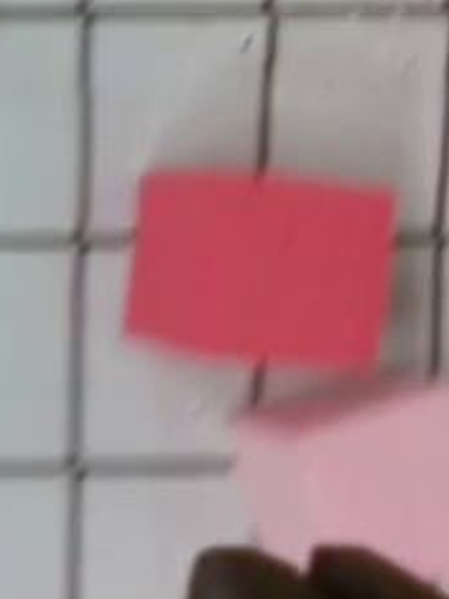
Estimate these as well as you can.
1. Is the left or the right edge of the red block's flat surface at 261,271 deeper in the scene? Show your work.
Normal (right, down, forward): (0.43, 0.07, -0.90)
Result: Right
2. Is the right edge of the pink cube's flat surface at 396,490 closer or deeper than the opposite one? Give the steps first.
Normal (right, down, forward): (0.43, 0.04, -0.90)
Result: Deeper
